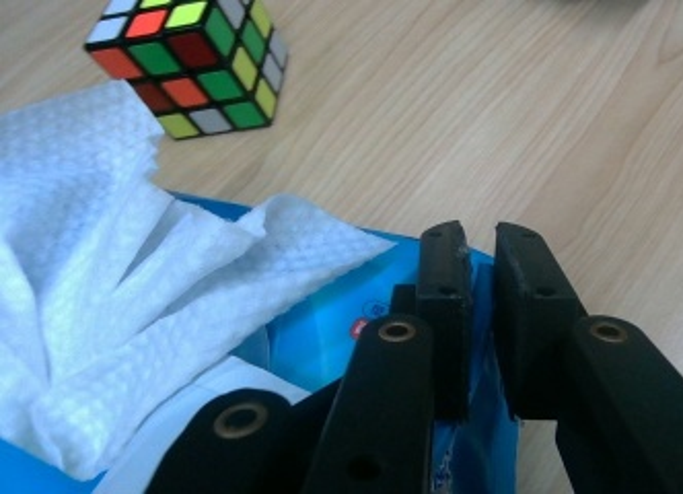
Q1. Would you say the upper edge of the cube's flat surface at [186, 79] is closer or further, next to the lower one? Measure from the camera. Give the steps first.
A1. Normal (right, down, forward): x=-0.07, y=0.87, z=-0.49
Result: Closer

